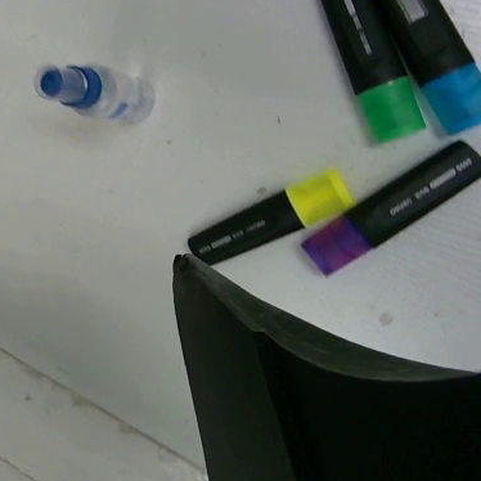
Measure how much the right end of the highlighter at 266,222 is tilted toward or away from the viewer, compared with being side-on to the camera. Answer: 9 deg toward
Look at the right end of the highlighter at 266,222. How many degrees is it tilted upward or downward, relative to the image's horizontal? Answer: 24 deg up
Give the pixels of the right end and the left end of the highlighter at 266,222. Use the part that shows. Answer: 346,186 and 193,255
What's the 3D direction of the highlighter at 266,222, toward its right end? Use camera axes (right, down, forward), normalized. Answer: (0.88, -0.42, -0.21)
